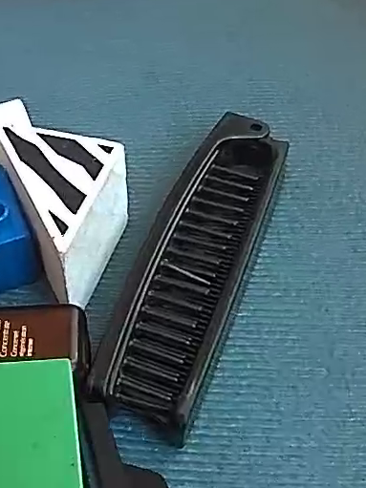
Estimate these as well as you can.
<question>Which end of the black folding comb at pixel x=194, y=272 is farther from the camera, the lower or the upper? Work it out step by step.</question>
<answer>Ends: lower x=129, y=424; upper x=250, y=118
Axis, upper to lower (right, down, forward): (-0.31, 0.71, -0.63)
Result: Upper.</answer>
